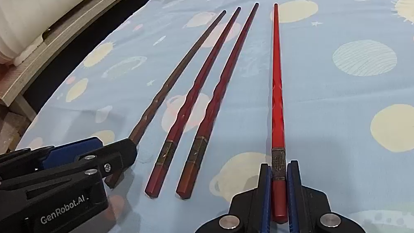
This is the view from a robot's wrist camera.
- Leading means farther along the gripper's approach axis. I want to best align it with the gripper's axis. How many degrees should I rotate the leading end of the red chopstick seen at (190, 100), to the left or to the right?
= Turn it left by 7 degrees
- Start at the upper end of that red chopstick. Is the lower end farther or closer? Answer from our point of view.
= Closer
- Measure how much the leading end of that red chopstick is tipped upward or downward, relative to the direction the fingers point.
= Up by 32 degrees
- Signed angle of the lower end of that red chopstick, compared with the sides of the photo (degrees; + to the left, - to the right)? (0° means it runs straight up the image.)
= 25
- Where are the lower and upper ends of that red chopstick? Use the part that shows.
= (150, 197) and (239, 7)
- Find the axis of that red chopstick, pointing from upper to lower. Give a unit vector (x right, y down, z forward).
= [-0.29, 0.75, -0.60]
